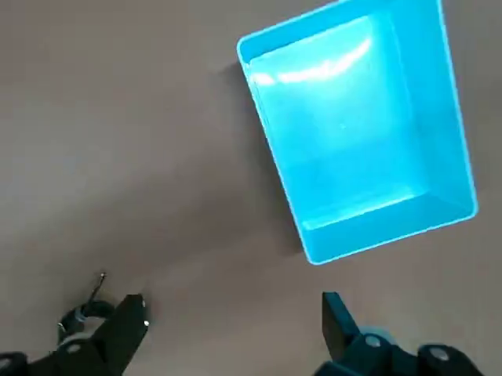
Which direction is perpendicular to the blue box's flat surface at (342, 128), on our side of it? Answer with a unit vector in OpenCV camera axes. x=-0.03, y=0.25, z=-0.97
